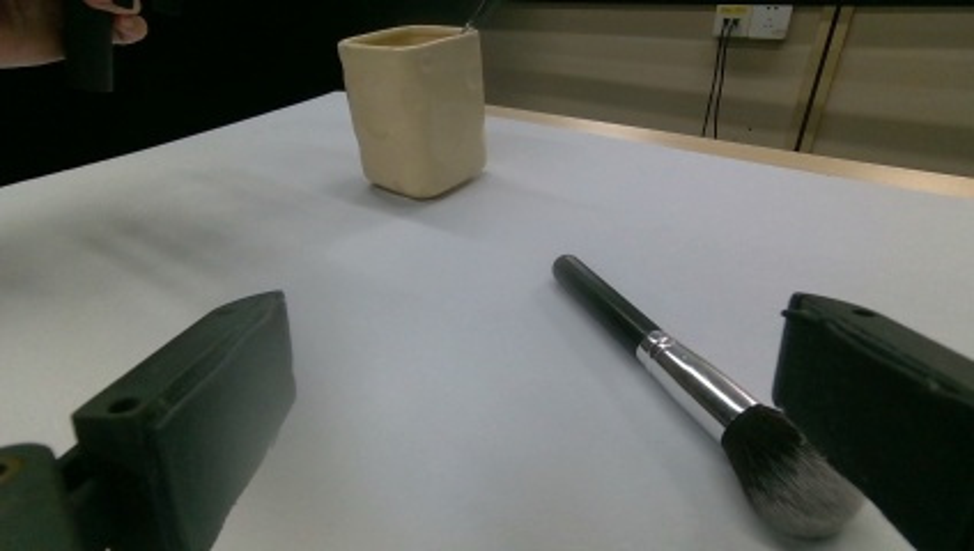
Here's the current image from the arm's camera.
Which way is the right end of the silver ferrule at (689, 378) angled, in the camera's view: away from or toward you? toward
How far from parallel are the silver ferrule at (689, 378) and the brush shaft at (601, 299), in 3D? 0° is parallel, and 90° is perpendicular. 2°
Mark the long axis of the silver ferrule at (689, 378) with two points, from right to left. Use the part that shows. (738, 422) and (645, 337)
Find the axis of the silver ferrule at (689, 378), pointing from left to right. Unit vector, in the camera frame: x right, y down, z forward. x=0.37, y=0.46, z=-0.80
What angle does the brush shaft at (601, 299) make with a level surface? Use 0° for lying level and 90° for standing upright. 1°
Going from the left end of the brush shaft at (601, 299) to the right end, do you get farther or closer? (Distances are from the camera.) closer
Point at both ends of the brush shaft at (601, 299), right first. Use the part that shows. (646, 341) and (557, 259)
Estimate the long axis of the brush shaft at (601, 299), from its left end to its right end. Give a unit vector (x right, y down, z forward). x=0.39, y=0.48, z=-0.79
